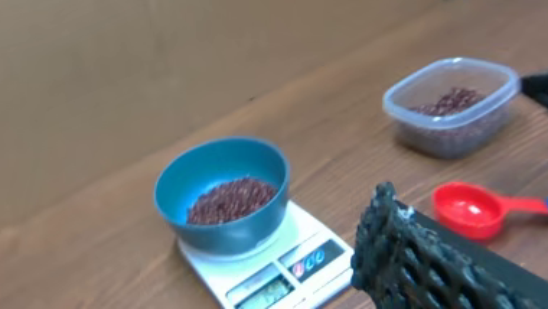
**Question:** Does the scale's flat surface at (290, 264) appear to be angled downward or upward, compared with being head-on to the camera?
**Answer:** Upward.

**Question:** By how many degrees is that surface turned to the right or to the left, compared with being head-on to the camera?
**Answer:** To the left by 8 degrees.

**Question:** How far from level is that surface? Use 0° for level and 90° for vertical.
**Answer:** 7 degrees.

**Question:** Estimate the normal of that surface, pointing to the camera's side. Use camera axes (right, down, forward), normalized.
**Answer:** x=-0.14, y=-0.74, z=-0.65

